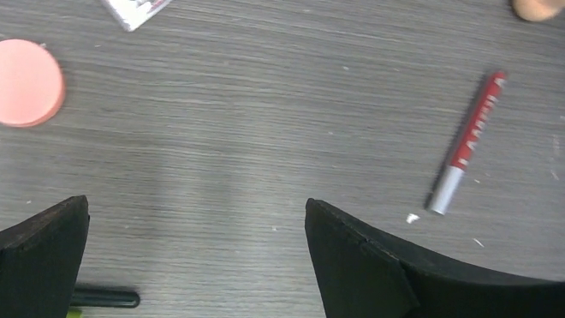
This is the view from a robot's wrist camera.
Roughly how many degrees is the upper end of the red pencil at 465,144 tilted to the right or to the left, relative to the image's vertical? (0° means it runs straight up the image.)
24 degrees to the right

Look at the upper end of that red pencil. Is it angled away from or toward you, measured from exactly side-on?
away from me

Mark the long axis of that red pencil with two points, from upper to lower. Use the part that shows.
499,70 and 435,212

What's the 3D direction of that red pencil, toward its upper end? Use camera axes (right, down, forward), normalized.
[0.44, -0.87, 0.21]

